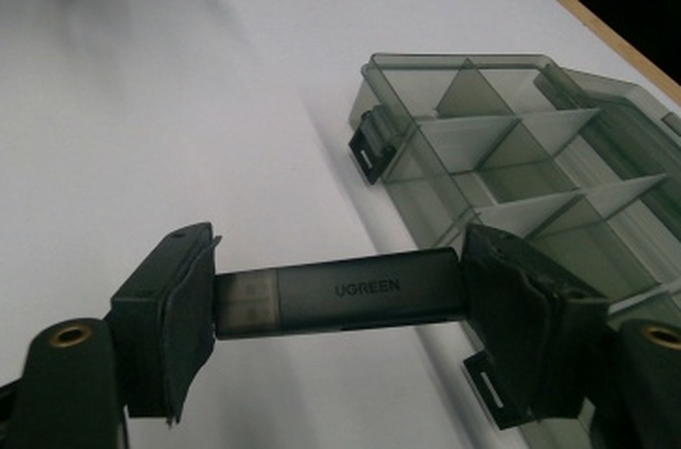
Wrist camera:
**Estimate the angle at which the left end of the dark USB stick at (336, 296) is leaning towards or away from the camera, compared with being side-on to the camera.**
Towards the camera by 5 degrees.

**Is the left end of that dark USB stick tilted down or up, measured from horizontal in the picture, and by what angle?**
Down by 5 degrees.

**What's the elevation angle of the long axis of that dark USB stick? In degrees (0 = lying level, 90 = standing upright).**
16 degrees.

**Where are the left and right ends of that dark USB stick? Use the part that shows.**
(214, 307) and (462, 284)

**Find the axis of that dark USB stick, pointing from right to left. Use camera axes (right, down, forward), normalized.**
(-0.99, 0.09, -0.10)

